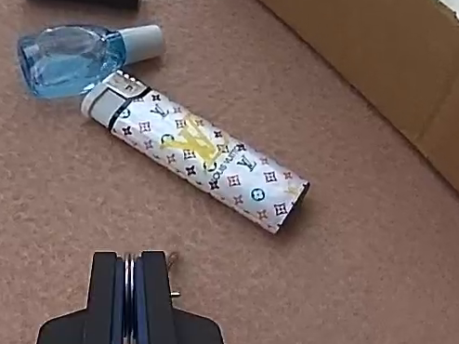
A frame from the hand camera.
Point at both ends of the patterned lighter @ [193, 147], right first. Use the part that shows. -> [294, 212] and [92, 84]
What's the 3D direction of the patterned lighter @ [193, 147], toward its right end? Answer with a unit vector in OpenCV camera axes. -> x=0.83, y=0.53, z=-0.17
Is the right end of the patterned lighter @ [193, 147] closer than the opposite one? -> Yes
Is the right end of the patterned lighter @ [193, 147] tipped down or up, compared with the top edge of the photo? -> Down
